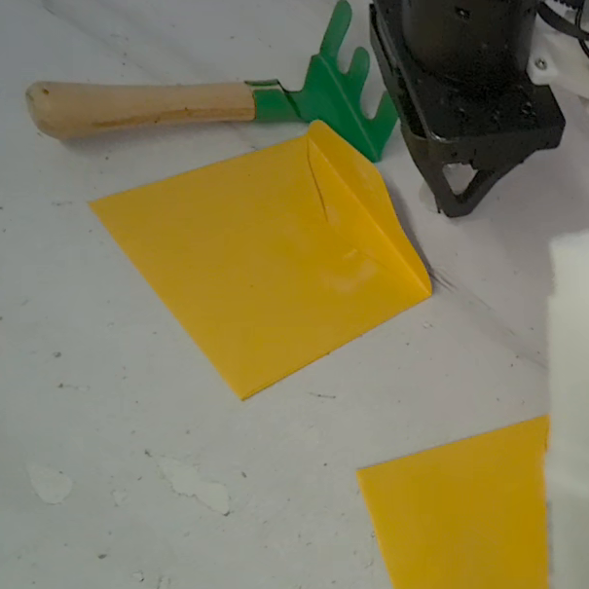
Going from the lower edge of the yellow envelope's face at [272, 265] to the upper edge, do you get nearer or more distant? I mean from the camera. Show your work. Normal (right, down, forward): (0.07, -0.49, -0.87)
Result: More distant
